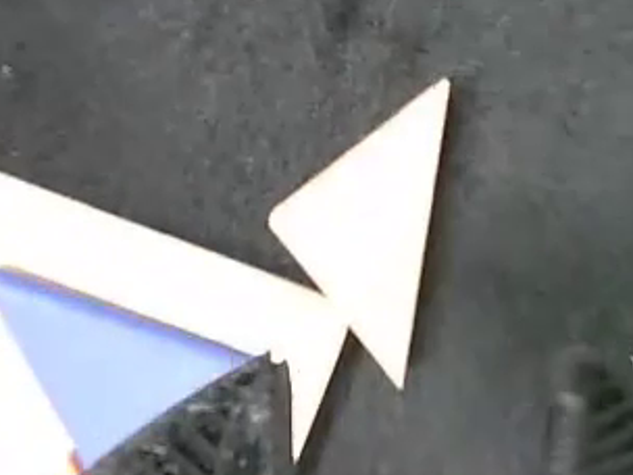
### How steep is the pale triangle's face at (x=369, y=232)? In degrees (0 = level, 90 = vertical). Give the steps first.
Normal (right, down, forward): (-0.07, 0.23, -0.97)
Up: (-0.06, 0.23, -0.97)
Result: 1 deg

